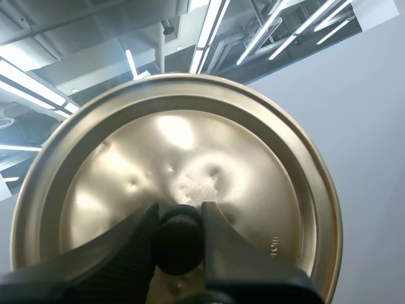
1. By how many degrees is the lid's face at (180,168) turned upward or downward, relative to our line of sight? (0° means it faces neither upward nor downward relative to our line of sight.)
up by 3 deg
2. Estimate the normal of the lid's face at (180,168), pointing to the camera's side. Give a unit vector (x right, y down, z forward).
[0.03, -0.12, -0.99]
